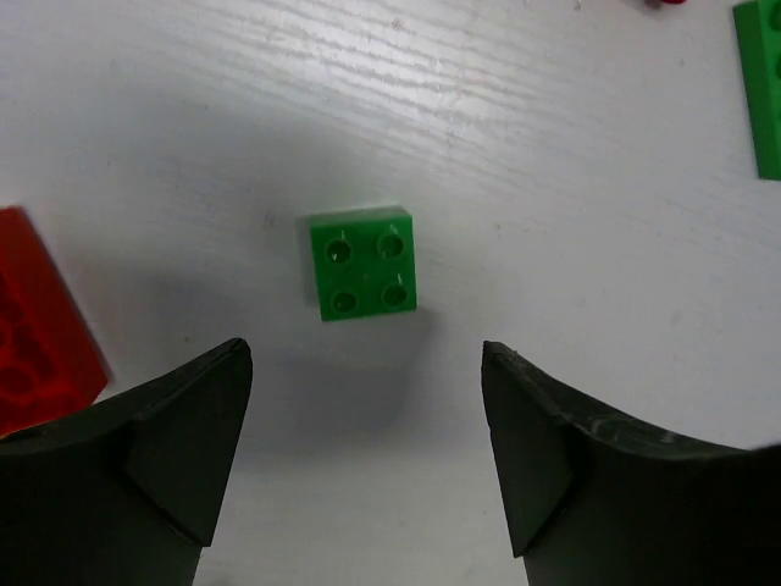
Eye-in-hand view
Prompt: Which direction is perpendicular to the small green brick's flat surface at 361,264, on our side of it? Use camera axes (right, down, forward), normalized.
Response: (0.19, 0.33, -0.93)

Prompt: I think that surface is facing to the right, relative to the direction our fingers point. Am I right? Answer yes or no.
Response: yes

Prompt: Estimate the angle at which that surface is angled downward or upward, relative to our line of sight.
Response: downward by 16°

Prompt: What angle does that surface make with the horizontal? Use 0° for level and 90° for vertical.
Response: 0°

